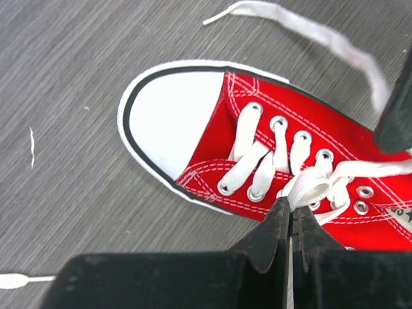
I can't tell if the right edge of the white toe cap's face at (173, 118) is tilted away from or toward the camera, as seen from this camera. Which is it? toward
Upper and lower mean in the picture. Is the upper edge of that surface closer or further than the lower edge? further
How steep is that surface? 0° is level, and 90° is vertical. 22 degrees
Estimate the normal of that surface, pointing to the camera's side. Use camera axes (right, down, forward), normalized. [-0.51, -0.11, -0.85]
